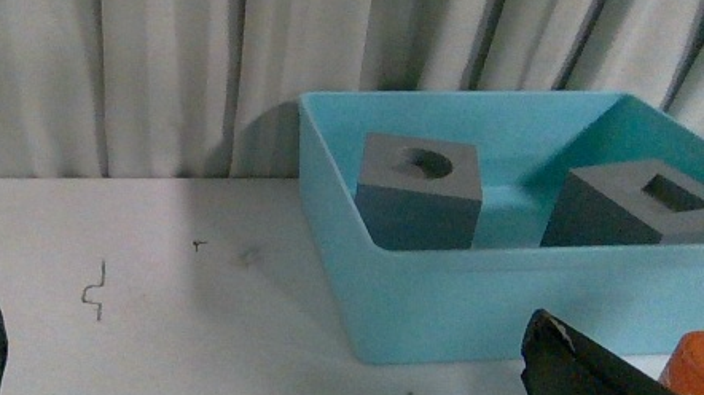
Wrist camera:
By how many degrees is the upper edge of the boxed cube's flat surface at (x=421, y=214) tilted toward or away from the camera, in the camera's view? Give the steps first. Normal (right, down, forward): x=-0.12, y=0.47, z=-0.88
Result: toward by 29 degrees
